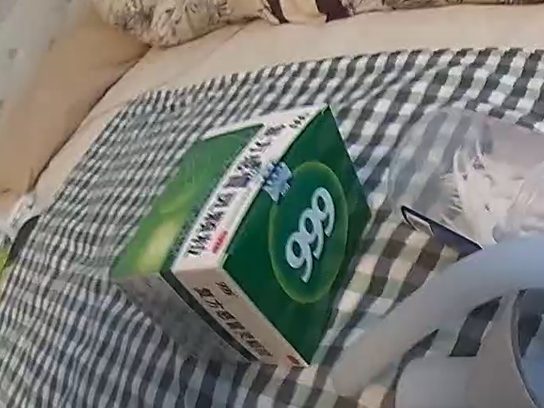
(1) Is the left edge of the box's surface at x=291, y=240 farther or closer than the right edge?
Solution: Closer
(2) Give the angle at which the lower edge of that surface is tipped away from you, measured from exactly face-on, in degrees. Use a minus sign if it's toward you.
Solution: -1
